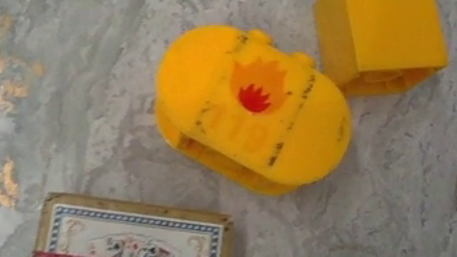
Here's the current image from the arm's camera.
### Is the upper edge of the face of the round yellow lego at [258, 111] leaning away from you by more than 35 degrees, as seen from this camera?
No

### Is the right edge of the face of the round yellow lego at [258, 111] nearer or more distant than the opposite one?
More distant

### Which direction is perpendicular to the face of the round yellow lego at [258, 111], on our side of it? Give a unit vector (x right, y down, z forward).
[0.15, -0.21, -0.97]

